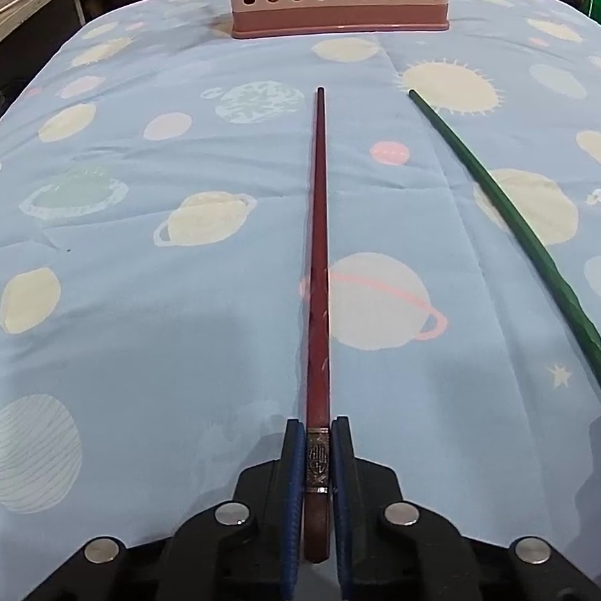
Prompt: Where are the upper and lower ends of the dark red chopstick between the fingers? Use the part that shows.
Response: (320, 87) and (316, 562)

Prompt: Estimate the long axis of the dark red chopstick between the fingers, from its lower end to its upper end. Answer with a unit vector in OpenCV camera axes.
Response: (0.03, -0.82, 0.58)

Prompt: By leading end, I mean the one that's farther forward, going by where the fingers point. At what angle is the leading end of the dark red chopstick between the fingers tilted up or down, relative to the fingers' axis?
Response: 42° up

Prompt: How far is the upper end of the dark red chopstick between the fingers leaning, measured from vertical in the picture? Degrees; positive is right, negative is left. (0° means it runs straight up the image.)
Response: 0

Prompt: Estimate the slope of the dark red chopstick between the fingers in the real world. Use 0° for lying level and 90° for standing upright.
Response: 2°

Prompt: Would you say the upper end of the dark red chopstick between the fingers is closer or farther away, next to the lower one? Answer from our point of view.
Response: farther away

